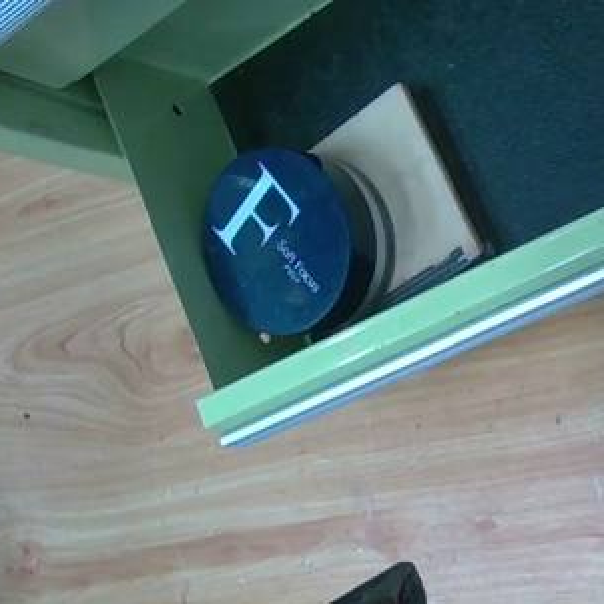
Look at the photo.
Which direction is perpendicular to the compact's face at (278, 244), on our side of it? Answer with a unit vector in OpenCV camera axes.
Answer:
[-0.63, 0.01, -0.78]
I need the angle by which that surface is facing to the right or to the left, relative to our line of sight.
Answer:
to the left by 40 degrees
